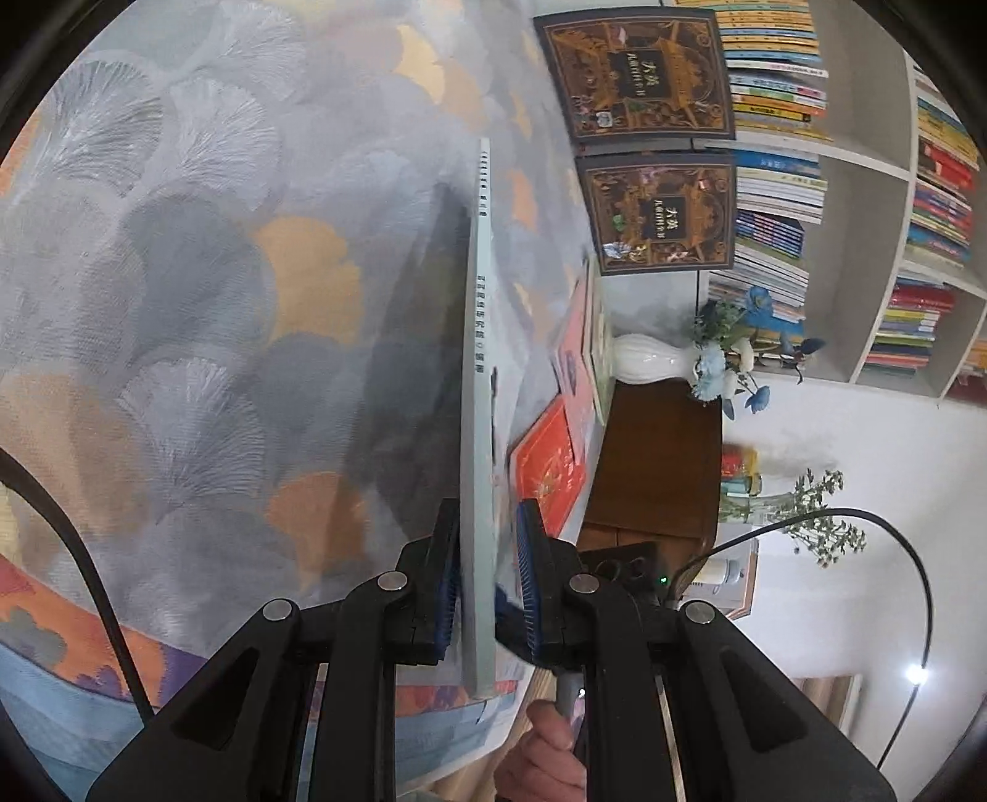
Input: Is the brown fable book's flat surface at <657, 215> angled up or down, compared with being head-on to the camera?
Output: down
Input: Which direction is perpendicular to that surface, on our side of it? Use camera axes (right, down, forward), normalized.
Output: x=-0.15, y=0.77, z=-0.62
